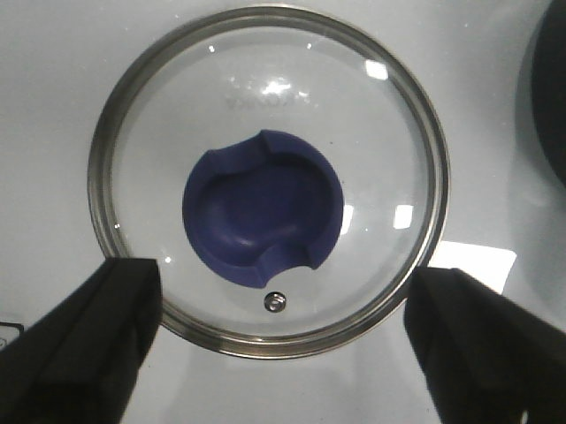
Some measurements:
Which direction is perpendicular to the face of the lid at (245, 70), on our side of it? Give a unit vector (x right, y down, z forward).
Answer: [-0.03, 0.15, -0.99]
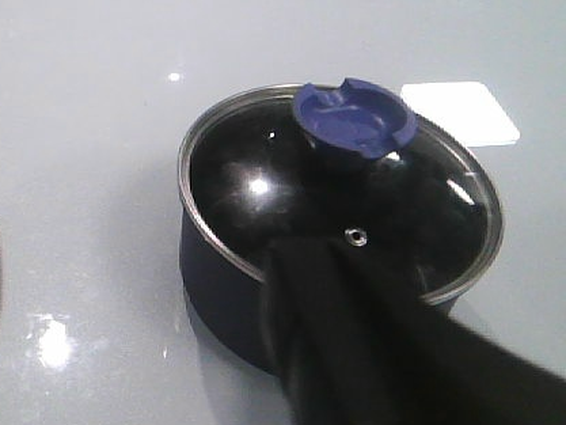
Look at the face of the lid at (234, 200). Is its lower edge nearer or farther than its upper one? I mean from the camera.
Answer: nearer
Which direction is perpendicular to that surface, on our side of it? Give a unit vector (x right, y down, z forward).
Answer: [0.15, -0.66, -0.73]
